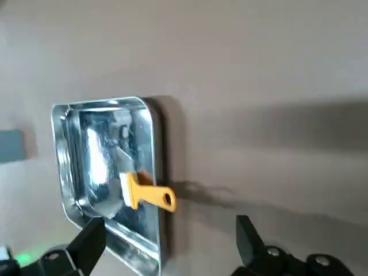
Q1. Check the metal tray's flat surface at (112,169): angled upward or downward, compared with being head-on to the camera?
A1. down

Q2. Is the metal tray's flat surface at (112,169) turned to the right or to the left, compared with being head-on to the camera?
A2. left

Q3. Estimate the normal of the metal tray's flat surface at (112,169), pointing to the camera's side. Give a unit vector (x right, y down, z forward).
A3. (-0.67, 0.13, -0.73)

